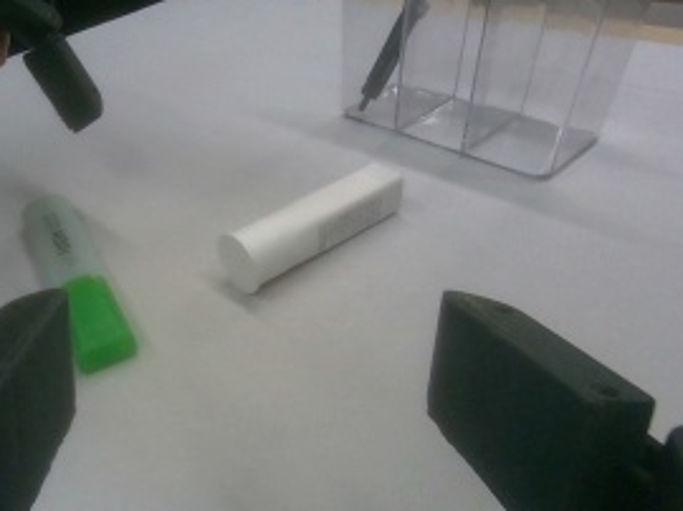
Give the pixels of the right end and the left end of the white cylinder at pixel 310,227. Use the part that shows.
402,178 and 224,272
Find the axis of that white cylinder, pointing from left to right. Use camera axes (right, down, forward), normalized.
[0.68, -0.40, 0.62]
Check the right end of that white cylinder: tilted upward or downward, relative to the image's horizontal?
Up.
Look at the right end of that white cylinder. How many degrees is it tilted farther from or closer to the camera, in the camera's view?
38 degrees farther.
